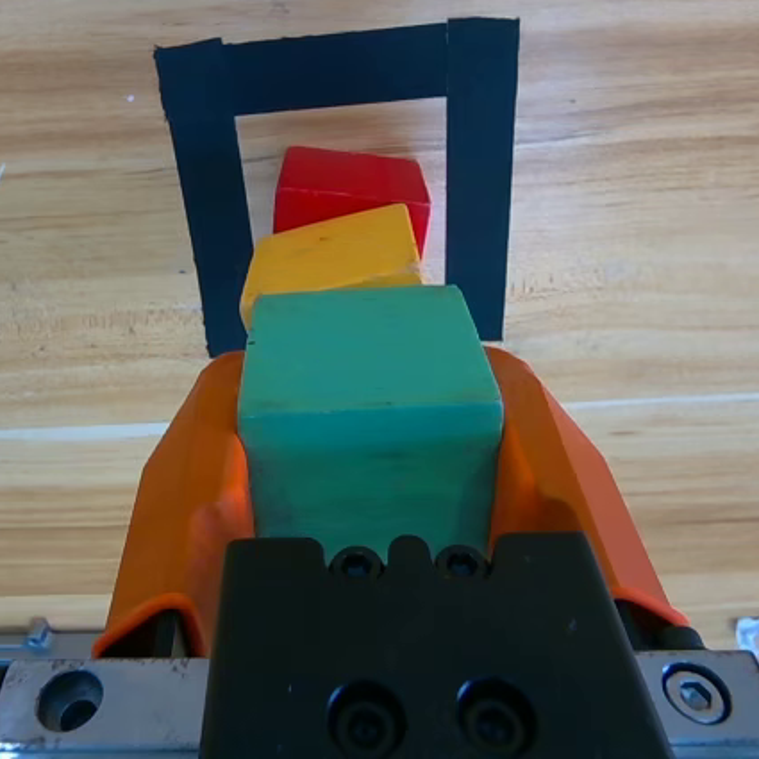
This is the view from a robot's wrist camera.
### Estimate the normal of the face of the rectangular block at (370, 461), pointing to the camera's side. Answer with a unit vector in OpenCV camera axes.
(0.08, 0.56, -0.82)

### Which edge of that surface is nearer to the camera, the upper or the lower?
the upper edge

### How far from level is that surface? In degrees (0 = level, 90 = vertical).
3 deg

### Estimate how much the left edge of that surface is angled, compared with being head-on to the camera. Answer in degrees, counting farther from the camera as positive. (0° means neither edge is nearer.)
-5

